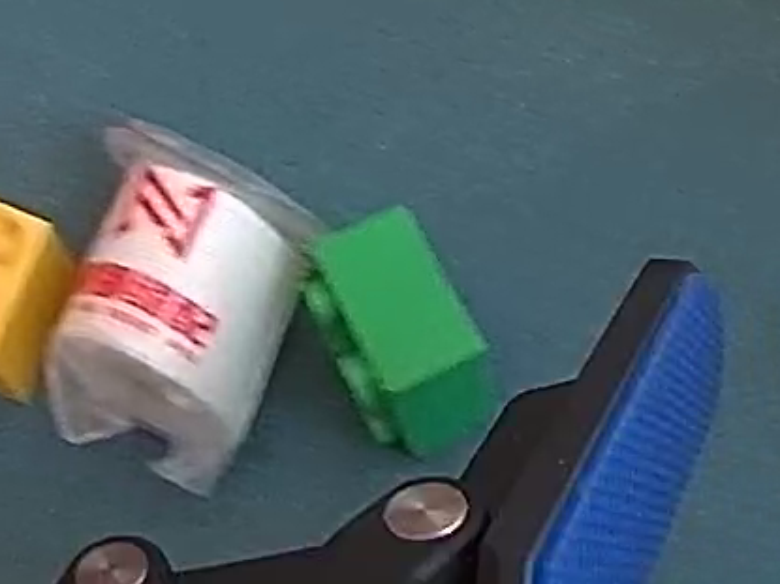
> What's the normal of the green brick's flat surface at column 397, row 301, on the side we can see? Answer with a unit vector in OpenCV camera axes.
x=-0.14, y=-0.51, z=-0.85
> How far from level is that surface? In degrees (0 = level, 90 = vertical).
2°
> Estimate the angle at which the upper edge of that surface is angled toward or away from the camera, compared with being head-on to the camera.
30° away
